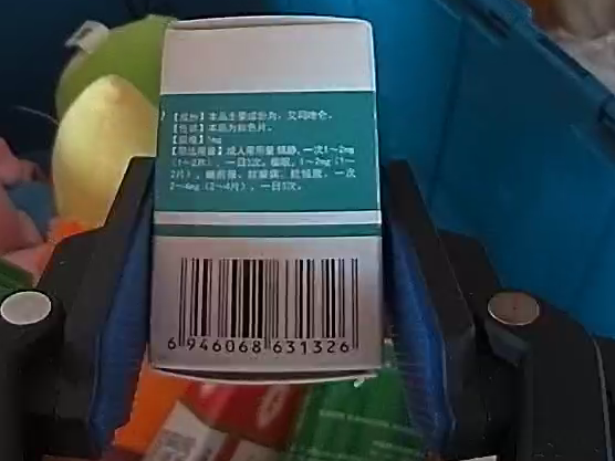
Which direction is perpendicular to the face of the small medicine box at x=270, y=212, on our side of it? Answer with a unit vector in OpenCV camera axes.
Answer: x=-0.05, y=-0.24, z=-0.97
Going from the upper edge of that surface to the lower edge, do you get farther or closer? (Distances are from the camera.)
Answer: closer
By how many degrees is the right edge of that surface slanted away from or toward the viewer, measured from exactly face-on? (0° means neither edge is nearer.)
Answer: toward by 6 degrees
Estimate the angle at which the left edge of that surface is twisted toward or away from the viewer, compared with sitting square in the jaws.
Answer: away by 6 degrees
